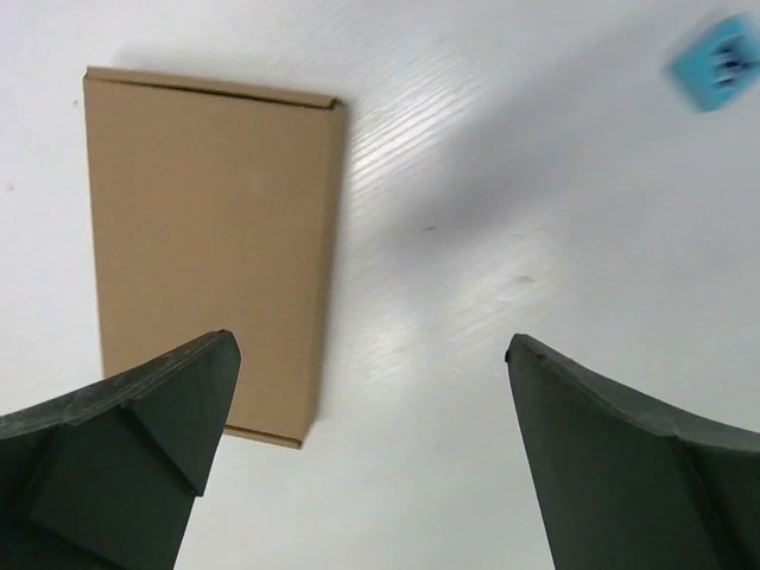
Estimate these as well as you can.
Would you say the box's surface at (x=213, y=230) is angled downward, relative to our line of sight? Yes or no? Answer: Yes
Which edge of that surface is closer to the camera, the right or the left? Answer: The right edge
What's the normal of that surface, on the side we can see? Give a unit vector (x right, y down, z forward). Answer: x=-0.15, y=0.33, z=-0.93
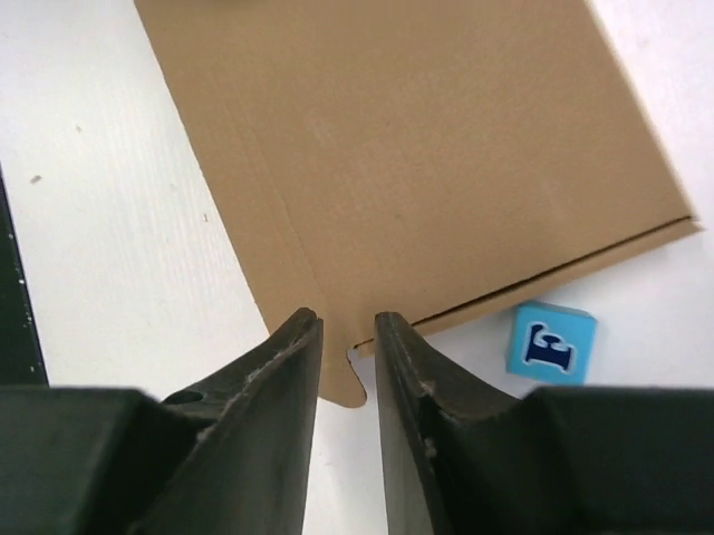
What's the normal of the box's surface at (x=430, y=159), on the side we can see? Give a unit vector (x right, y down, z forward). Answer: x=-0.28, y=0.07, z=-0.96
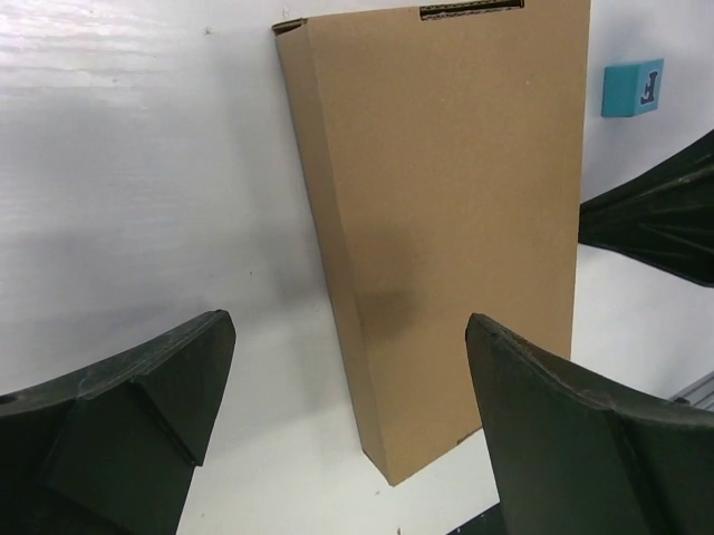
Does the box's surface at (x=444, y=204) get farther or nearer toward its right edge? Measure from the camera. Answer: Farther
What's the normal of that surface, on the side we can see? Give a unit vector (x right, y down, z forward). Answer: x=0.51, y=0.30, z=-0.81
